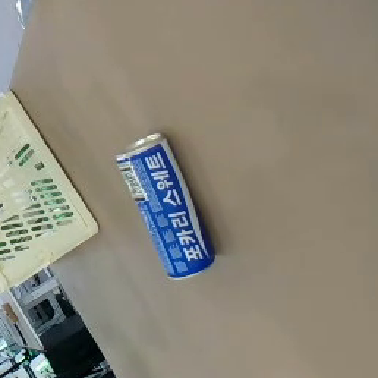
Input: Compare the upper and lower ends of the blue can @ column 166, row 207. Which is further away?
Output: lower
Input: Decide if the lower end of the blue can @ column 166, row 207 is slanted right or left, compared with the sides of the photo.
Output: right
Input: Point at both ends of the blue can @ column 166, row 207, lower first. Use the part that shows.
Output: column 194, row 275 and column 136, row 141
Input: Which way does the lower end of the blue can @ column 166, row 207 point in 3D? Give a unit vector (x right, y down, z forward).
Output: x=0.37, y=0.90, z=0.23
